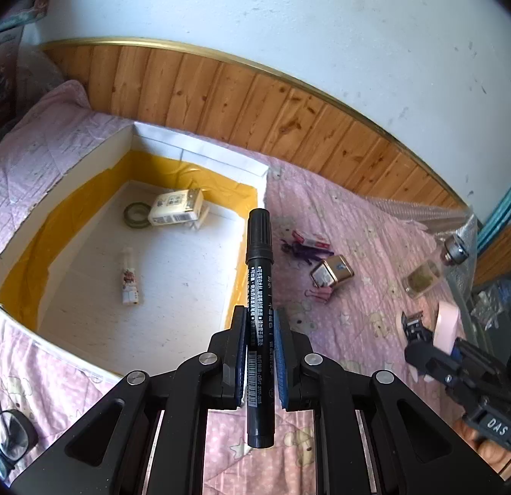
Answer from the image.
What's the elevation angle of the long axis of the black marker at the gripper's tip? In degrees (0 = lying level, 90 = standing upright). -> 13°
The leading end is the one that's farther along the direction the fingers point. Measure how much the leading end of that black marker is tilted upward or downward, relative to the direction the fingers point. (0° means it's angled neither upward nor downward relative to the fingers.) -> 50° up
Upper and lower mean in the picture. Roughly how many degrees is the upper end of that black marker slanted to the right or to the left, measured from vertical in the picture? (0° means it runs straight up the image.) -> 1° left
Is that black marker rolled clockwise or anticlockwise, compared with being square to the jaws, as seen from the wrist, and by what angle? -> 1° anticlockwise
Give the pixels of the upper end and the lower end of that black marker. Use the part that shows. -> (258, 208) and (261, 448)
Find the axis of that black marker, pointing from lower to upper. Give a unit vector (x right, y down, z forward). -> x=0.00, y=-0.90, z=0.43
